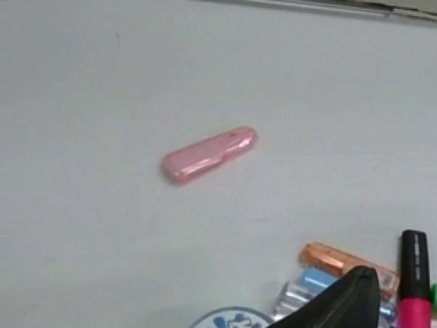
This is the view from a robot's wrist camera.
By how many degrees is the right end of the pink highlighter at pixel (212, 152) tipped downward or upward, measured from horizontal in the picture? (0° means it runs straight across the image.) 24 deg up
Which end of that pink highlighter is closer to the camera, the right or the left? Left
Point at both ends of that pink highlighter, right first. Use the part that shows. (256, 133) and (166, 173)
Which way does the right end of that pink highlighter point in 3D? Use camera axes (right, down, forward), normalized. x=0.81, y=-0.42, z=0.42
